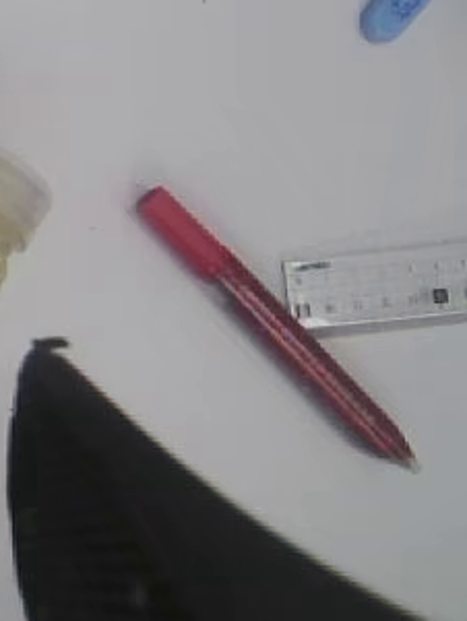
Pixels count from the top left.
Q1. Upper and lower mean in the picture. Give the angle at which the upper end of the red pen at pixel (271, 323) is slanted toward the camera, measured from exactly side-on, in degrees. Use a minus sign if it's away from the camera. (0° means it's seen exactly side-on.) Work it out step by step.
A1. Ends: upper (147, 192); lower (412, 472)
Axis, lower to upper (right, down, forward): x=-0.60, y=-0.69, z=-0.40
Result: 26

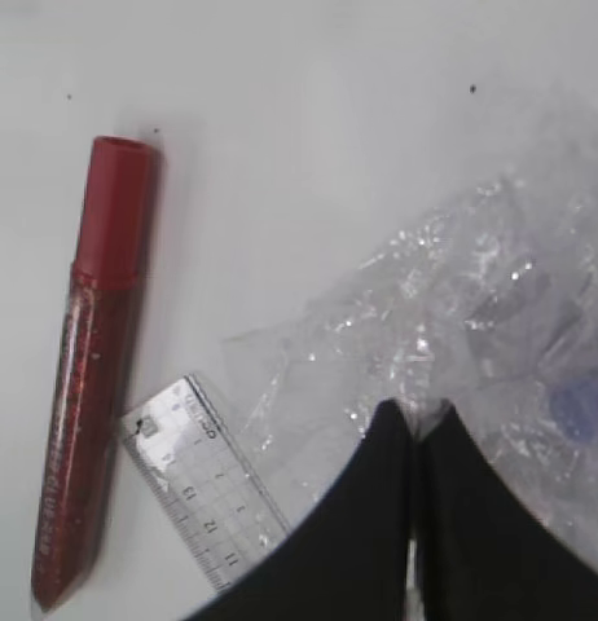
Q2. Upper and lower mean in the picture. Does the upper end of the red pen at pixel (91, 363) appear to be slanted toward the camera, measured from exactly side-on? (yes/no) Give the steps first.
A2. Ends: upper (123, 139); lower (58, 612)
Axis, lower to upper (right, down, forward): x=0.21, y=-0.90, z=-0.37
Result: yes

